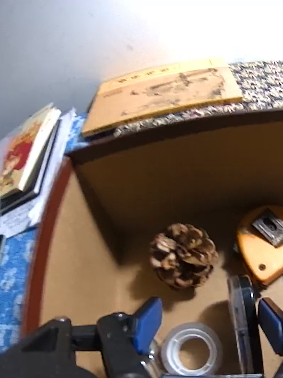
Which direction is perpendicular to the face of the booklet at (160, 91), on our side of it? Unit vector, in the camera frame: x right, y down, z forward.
x=-0.33, y=-0.62, z=-0.71
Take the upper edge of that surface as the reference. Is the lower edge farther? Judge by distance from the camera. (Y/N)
N
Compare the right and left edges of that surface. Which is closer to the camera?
right
